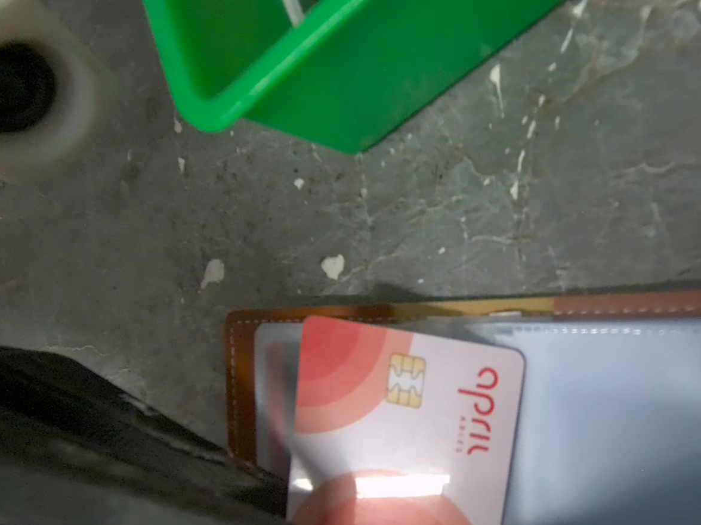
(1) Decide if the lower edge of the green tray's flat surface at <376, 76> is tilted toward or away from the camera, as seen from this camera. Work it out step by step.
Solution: Normal (right, down, forward): (0.39, 0.89, -0.25)
Result: Away
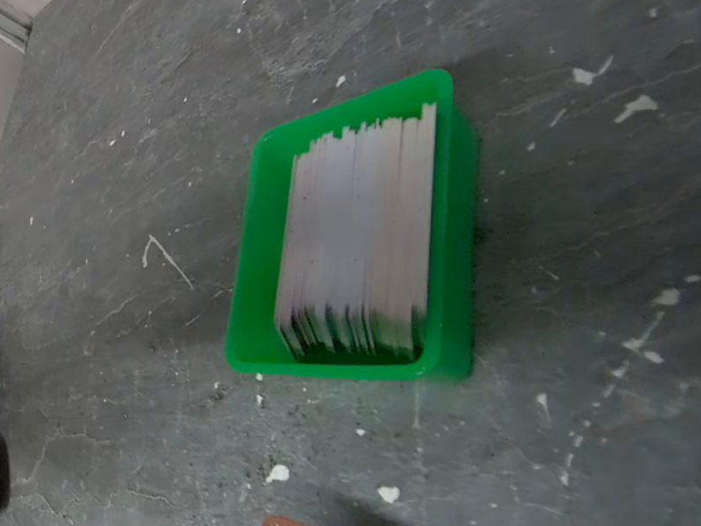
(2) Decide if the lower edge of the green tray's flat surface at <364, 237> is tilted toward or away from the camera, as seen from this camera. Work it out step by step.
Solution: Normal (right, down, forward): (-0.52, -0.36, -0.78)
Result: Toward
